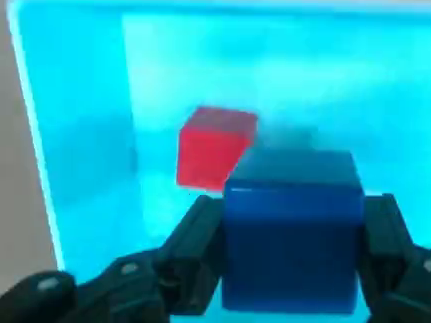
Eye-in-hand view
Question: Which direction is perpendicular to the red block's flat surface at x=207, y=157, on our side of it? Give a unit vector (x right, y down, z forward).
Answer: (-0.24, 0.46, -0.85)

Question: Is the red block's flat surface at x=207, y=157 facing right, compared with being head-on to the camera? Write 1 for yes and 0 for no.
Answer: 0

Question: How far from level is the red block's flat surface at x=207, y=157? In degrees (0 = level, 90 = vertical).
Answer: 2 deg

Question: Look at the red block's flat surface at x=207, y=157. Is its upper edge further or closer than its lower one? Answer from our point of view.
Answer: Closer

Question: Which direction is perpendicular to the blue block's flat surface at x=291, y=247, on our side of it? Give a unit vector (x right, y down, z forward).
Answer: (-0.26, 0.26, -0.93)

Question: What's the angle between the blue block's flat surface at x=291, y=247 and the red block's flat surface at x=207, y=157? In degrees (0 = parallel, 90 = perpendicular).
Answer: 12 deg

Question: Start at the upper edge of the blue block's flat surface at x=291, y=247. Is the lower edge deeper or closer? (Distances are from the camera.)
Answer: Deeper

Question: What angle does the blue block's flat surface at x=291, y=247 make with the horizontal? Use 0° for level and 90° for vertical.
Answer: 13 deg

